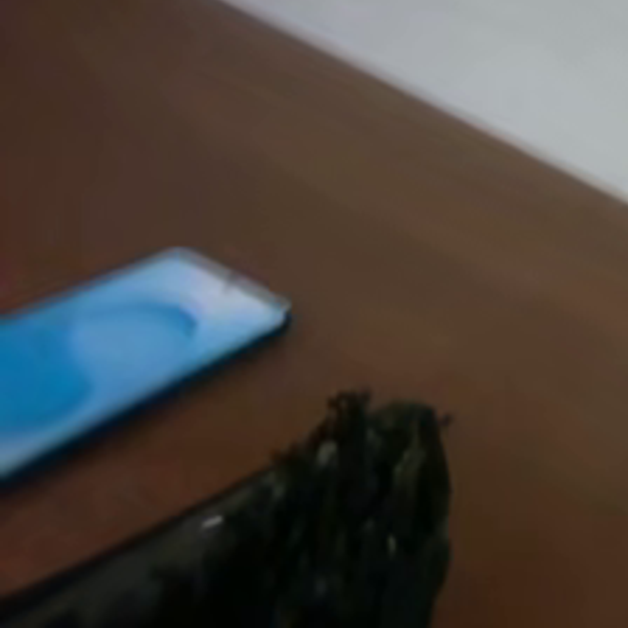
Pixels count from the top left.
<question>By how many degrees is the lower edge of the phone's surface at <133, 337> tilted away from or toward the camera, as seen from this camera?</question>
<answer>50° toward</answer>
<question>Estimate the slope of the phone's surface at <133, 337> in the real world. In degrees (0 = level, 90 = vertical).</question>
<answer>1°</answer>
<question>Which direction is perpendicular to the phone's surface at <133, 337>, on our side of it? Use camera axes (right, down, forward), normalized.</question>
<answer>x=0.09, y=-0.77, z=-0.63</answer>
